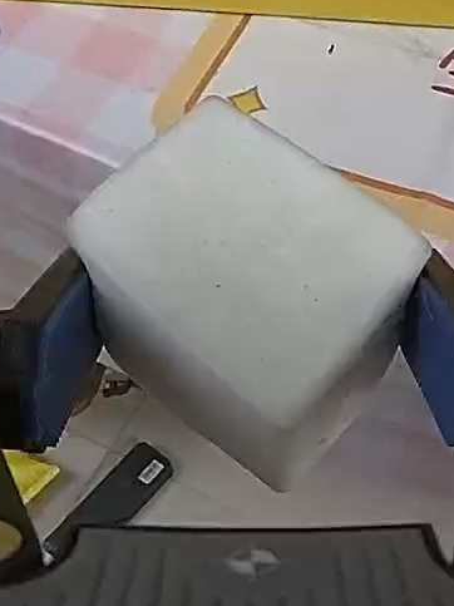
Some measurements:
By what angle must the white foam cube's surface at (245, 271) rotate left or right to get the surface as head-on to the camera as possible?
Turn it right by 3°.
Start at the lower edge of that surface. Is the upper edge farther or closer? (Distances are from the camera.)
Farther.
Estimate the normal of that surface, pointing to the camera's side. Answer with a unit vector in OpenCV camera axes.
x=-0.07, y=-0.46, z=-0.89
